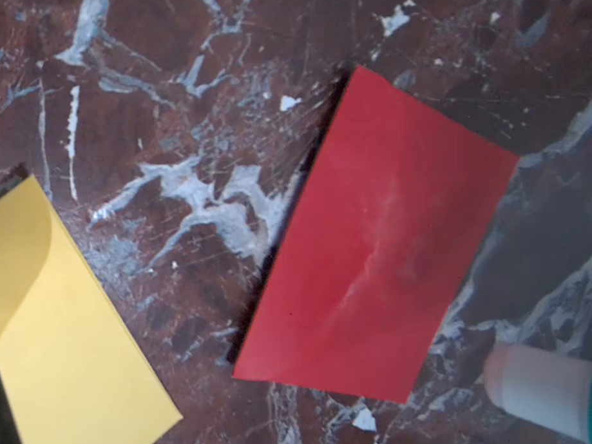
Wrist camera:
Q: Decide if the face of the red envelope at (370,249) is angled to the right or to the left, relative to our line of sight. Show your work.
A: Normal (right, down, forward): [0.78, 0.31, -0.54]
Result: to the right
